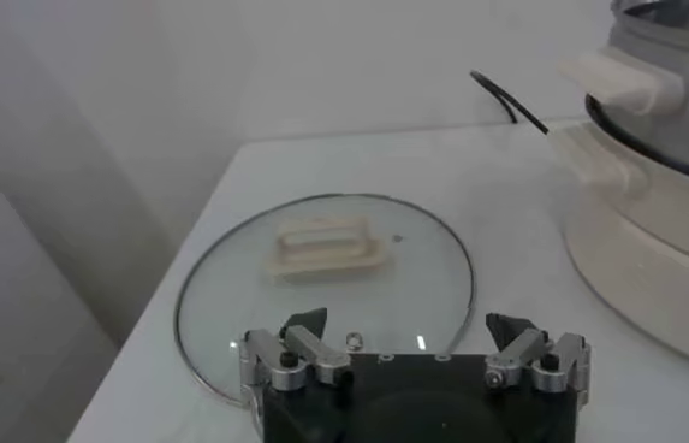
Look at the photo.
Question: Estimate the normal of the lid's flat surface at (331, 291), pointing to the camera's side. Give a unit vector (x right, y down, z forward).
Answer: (-0.13, -0.78, -0.61)

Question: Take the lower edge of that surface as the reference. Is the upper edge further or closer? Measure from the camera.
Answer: further

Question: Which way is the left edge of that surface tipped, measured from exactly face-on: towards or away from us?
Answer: away

